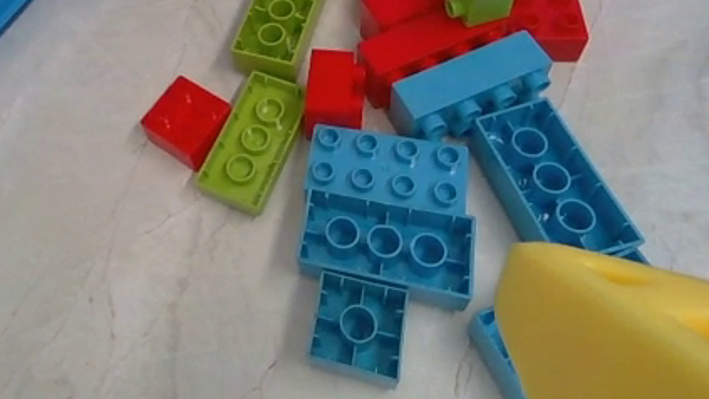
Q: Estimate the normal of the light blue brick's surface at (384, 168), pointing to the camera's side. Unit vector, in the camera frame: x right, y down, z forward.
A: x=0.04, y=-0.37, z=-0.93
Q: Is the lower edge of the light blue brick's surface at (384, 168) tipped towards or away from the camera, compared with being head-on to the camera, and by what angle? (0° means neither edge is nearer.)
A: 24 degrees towards
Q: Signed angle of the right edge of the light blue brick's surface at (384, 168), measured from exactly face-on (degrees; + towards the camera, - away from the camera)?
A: -5
